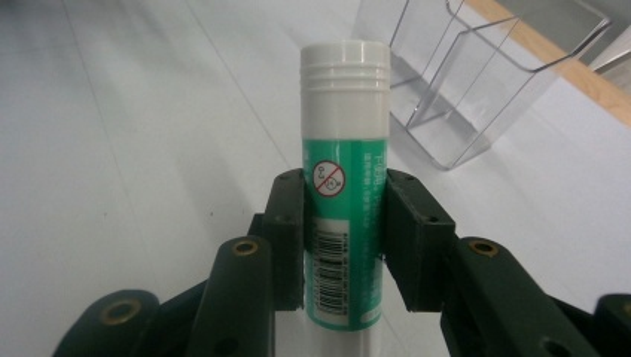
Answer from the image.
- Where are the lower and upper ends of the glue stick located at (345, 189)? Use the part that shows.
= (340, 341) and (349, 41)
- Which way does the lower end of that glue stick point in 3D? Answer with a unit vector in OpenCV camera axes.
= x=-0.02, y=0.99, z=0.14
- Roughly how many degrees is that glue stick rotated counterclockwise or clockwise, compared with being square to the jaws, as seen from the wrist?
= CW by 1°.
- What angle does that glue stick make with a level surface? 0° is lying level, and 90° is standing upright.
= 41°.
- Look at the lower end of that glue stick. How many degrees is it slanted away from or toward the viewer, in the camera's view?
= Away by 12°.
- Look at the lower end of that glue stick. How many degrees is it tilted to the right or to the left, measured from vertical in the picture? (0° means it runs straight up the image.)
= Left by 2°.
